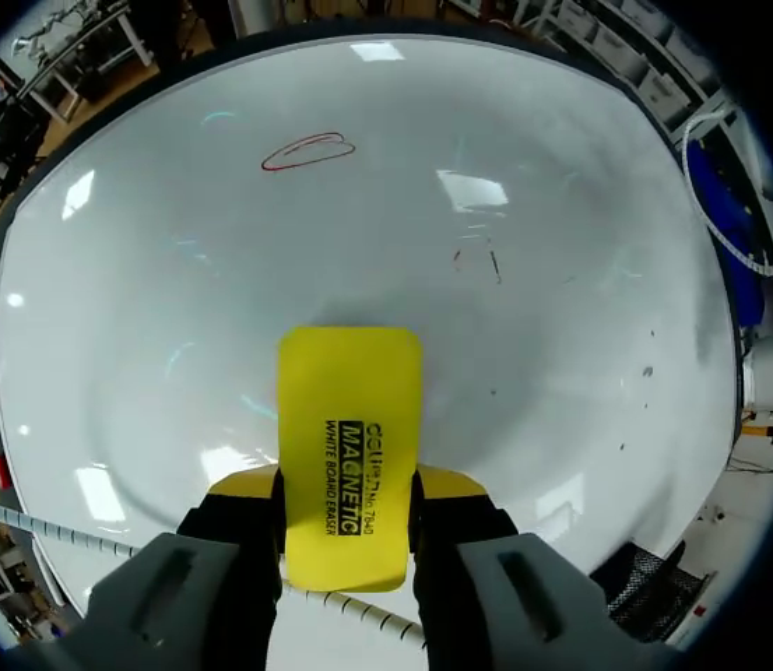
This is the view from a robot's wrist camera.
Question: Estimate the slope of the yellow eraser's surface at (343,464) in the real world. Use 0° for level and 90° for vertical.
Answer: 2°

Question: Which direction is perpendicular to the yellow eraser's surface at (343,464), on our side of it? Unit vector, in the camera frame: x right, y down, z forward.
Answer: (0.15, -0.13, -0.98)

